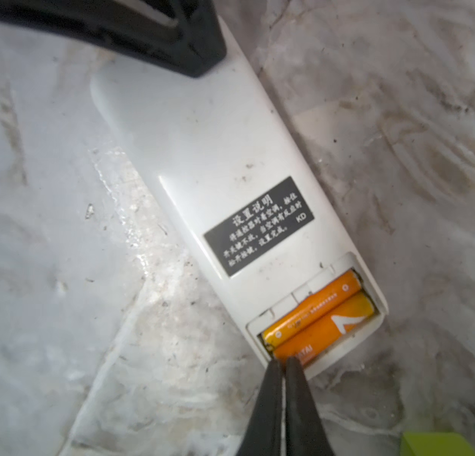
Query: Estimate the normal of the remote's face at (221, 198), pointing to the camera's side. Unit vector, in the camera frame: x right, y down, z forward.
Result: [-0.09, 0.04, -0.99]
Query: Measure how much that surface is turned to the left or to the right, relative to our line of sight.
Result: 9 degrees to the left
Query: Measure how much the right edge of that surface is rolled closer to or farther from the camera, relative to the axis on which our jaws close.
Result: 4 degrees farther from the camera
